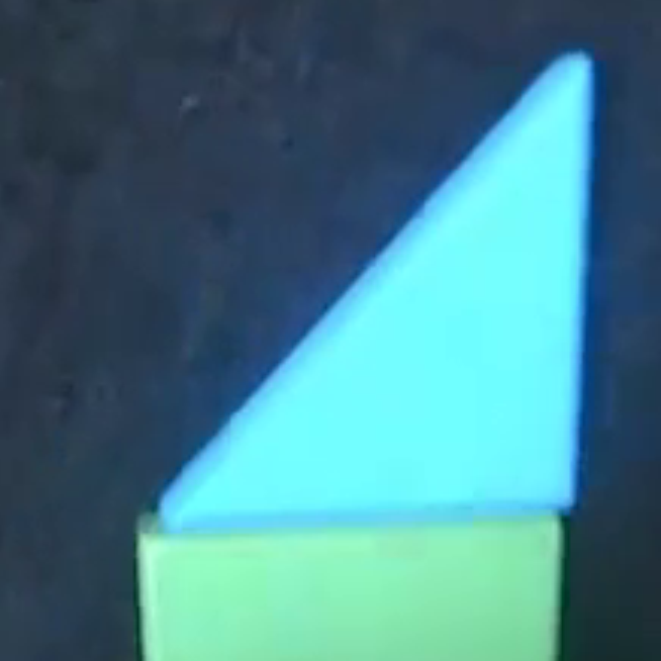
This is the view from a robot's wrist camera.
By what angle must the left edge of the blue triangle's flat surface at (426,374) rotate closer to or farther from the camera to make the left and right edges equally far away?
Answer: turn it 11° farther from the camera
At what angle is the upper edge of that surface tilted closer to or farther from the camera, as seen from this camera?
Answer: 9° closer to the camera
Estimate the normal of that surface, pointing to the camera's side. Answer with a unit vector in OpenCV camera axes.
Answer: x=0.13, y=0.12, z=-0.98
